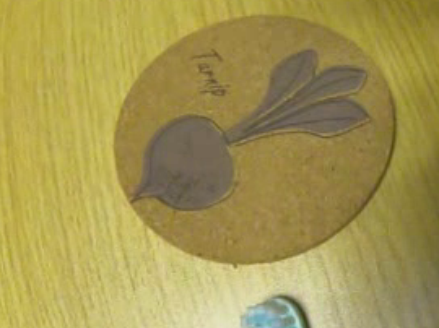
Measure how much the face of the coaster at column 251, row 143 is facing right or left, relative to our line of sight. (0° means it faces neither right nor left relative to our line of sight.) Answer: 12 degrees left.
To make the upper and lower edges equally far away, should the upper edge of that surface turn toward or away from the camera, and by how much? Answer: Turn it 22 degrees toward the camera.
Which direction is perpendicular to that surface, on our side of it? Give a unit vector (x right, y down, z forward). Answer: [-0.25, -0.32, -0.91]
